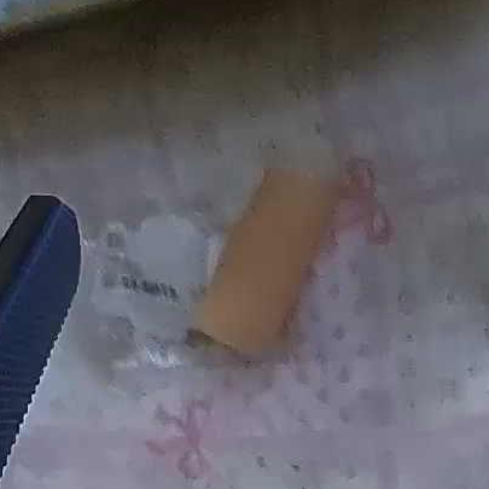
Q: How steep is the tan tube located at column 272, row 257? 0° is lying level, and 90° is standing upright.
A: 9 degrees.
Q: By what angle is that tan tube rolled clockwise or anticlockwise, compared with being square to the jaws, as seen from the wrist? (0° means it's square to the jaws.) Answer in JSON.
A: {"direction": "clockwise", "degrees": 29}
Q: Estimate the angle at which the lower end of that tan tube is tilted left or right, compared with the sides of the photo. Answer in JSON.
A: {"direction": "left", "degrees": 25}
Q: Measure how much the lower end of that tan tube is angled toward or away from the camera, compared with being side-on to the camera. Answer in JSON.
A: {"direction": "toward", "degrees": 1}
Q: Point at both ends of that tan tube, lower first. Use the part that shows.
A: column 226, row 354 and column 316, row 159
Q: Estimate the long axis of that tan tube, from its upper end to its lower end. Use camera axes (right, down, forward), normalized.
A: x=-0.42, y=0.91, z=-0.02
